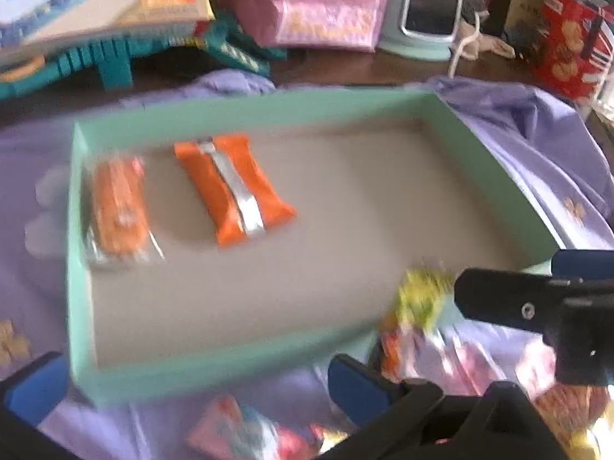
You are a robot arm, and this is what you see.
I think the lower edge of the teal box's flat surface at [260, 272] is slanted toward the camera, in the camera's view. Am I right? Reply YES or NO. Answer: YES
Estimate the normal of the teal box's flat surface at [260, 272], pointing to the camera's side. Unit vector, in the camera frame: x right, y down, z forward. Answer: [0.20, -0.63, -0.75]
